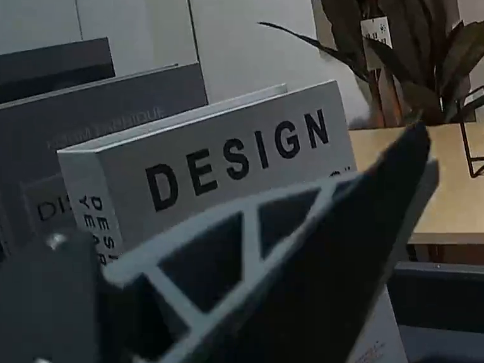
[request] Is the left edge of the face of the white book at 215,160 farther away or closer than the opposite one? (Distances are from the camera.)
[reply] Closer
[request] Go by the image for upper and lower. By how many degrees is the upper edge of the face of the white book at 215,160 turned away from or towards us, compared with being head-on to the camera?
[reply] 1 degree away
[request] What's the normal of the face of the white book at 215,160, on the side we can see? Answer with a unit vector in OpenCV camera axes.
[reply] (0.60, 0.00, -0.80)
